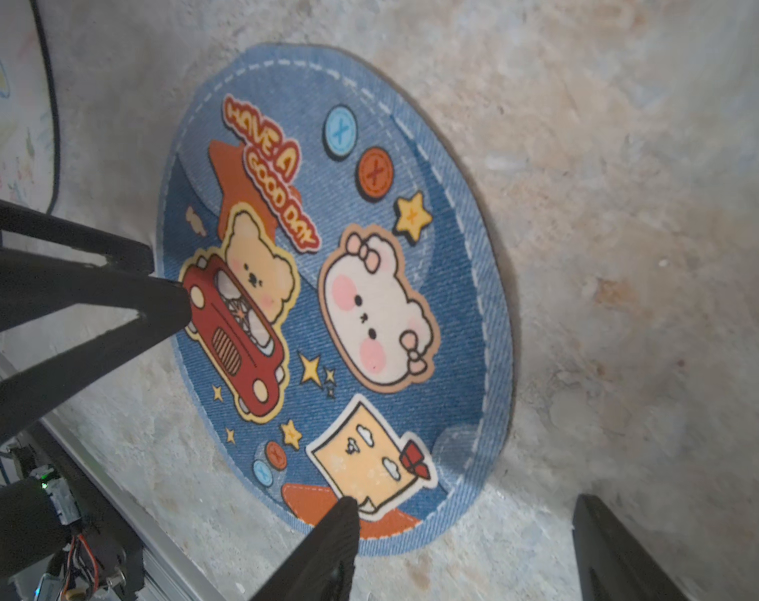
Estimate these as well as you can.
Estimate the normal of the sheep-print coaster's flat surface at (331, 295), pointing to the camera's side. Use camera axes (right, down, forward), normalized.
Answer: (-0.63, 0.18, -0.76)
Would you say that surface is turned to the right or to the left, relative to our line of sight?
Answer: to the left
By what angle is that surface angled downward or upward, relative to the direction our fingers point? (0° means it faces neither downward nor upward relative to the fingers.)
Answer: 13° upward
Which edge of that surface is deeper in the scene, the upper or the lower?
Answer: the lower edge
